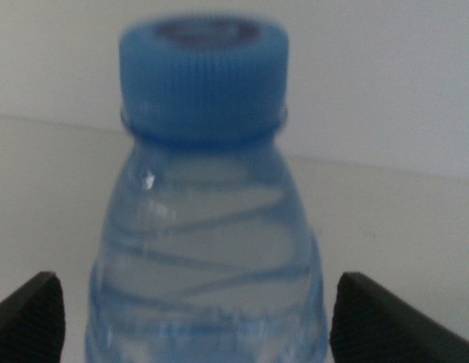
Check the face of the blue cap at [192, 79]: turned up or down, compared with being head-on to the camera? Down
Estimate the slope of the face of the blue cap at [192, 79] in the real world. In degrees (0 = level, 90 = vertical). 87°
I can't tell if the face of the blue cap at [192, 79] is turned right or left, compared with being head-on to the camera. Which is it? Left
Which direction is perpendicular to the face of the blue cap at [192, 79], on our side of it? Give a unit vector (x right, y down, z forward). (-0.20, 0.48, -0.85)
